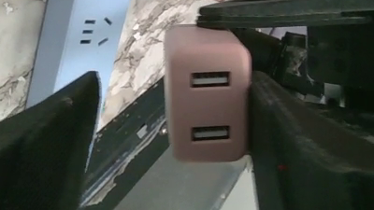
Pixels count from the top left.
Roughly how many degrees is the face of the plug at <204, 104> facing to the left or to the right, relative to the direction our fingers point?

Right by 4 degrees.

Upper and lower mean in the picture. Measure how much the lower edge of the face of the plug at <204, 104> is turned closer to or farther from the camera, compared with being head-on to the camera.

Farther by 20 degrees.

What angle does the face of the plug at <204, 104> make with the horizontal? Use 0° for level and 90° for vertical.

60 degrees.

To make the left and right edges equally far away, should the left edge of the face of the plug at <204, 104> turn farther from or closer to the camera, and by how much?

Turn it farther from the camera by 6 degrees.

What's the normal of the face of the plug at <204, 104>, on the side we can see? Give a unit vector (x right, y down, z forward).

[0.06, 0.34, -0.94]

